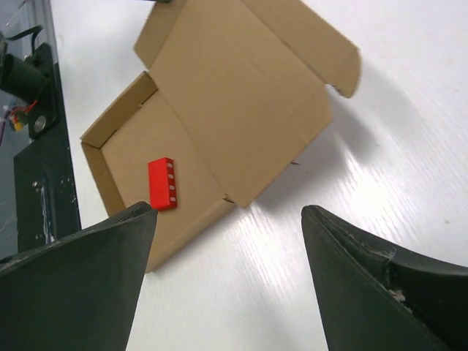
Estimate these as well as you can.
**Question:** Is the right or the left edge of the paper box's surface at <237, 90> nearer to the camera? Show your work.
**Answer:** Normal (right, down, forward): [-0.64, 0.01, -0.77]
Result: the right edge

